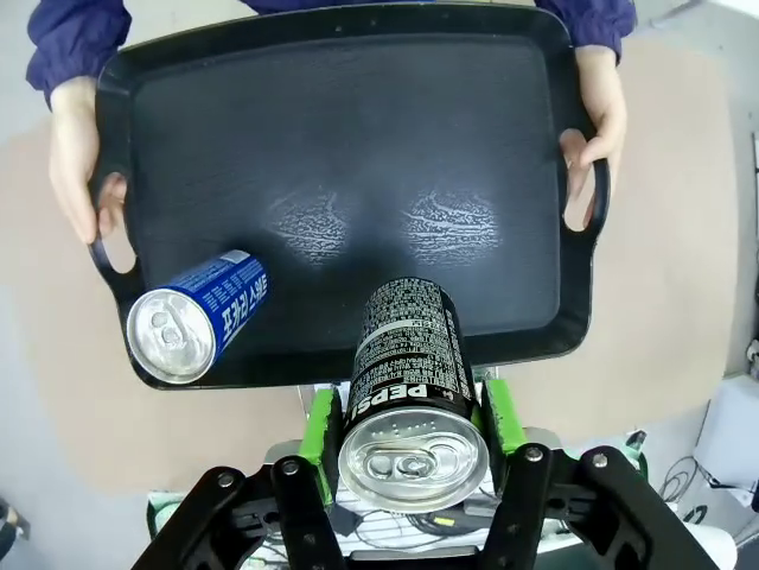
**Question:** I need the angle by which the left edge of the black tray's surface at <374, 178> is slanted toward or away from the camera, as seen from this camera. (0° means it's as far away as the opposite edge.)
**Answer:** 1 deg toward

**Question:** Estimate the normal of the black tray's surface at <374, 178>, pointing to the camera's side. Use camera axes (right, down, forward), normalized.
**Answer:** [0.03, 0.21, -0.98]

